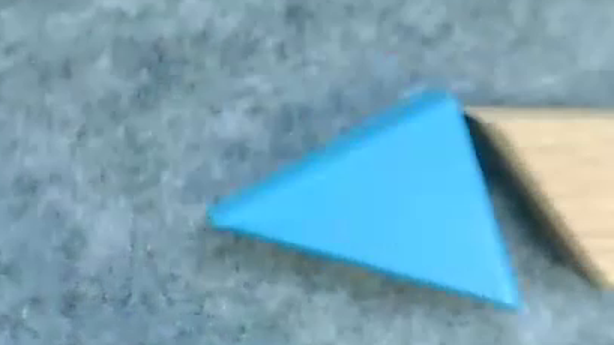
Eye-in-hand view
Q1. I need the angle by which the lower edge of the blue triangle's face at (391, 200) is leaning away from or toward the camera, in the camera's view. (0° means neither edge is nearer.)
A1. Away by 12 deg

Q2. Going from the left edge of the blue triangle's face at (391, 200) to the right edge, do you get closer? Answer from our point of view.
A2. No

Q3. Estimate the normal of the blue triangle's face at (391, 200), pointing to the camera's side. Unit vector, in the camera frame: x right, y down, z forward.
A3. (0.25, 0.15, -0.96)

